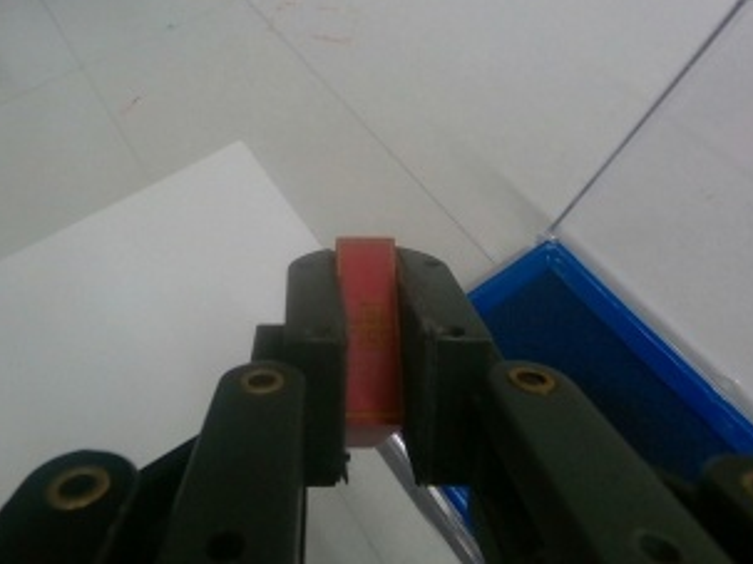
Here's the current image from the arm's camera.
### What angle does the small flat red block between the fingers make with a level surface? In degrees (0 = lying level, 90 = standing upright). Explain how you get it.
Ends: lower x=380, y=443; upper x=370, y=236
Axis, upper to lower (right, down, forward): [0.05, 0.91, -0.41]
Up: [0.04, -0.47, -0.88]
Result: 3°.

